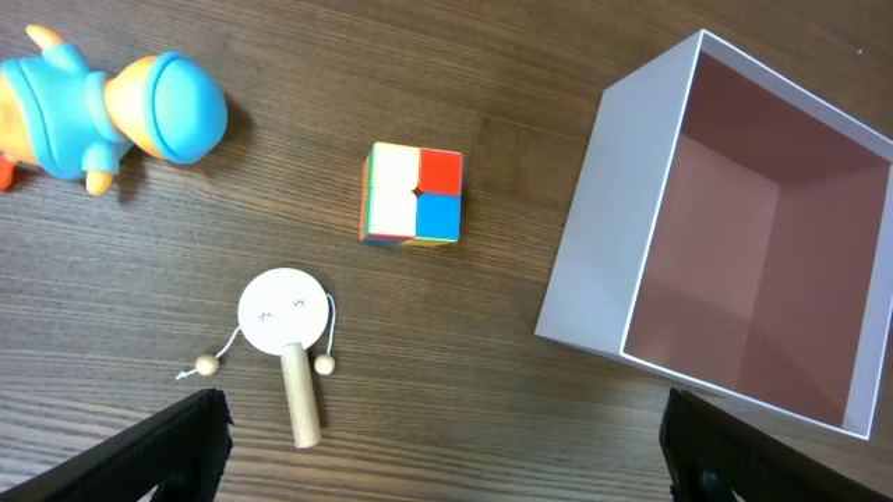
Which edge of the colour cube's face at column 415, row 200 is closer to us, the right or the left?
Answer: Left.
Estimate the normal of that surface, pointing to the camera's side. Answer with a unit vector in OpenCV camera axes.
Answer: (0.28, -0.05, -0.96)
